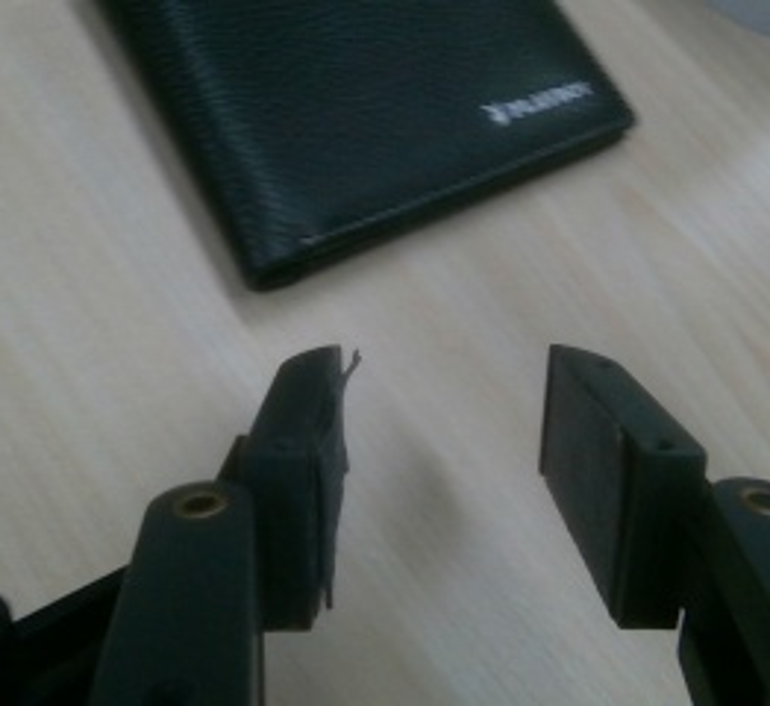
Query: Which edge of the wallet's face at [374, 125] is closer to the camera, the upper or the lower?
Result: The lower edge.
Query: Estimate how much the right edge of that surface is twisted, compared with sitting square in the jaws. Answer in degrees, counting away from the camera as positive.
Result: 13
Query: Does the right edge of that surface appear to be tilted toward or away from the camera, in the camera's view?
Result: Away from the camera.
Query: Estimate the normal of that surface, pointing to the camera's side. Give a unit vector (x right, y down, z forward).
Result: x=0.22, y=-0.29, z=-0.93
